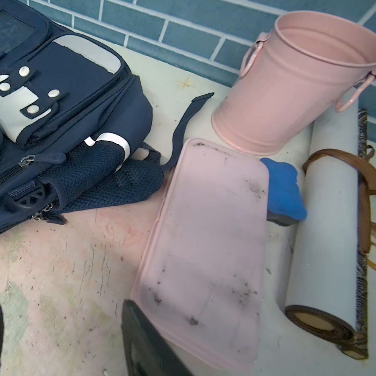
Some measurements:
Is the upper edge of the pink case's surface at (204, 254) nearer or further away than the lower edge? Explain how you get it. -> Normal (right, down, forward): [0.41, -0.53, -0.75]
Result: Further away
